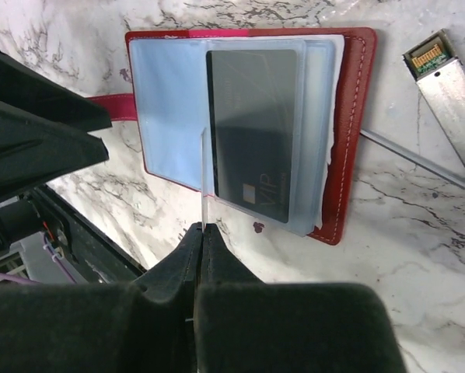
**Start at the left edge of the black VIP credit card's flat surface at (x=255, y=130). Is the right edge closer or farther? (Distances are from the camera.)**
closer

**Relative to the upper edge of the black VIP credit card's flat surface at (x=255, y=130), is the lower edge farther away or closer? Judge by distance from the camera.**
farther away

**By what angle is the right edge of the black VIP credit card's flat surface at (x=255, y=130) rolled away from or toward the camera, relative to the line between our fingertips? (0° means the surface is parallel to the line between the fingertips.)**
42° toward the camera

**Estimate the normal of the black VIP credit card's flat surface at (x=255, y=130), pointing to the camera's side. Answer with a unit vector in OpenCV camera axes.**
[-0.64, 0.36, -0.68]

